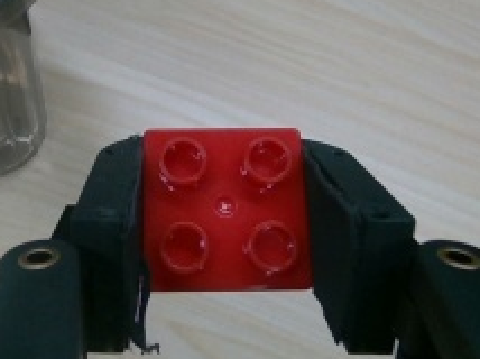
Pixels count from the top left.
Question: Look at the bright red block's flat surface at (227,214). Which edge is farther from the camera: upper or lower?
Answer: Upper.

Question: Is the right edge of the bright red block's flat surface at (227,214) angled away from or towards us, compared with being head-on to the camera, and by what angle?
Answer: 7 degrees away.

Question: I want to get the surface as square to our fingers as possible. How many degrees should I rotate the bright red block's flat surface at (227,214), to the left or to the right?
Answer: Turn it 1 degree left.

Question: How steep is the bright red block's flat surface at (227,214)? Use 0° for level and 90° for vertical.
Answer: 8 degrees.

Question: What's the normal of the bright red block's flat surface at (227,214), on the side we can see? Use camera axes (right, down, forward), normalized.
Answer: [0.14, -0.28, -0.95]

